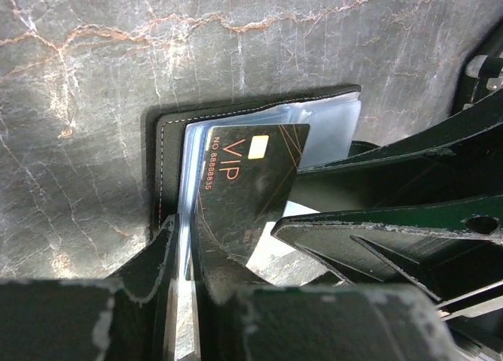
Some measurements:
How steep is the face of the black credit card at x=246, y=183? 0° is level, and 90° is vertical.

10°

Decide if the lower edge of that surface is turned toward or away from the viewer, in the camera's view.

away

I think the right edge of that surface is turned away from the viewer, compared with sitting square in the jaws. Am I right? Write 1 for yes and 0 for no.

1

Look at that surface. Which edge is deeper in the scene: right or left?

right

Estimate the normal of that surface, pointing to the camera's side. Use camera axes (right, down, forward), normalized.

x=0.60, y=0.49, z=-0.63

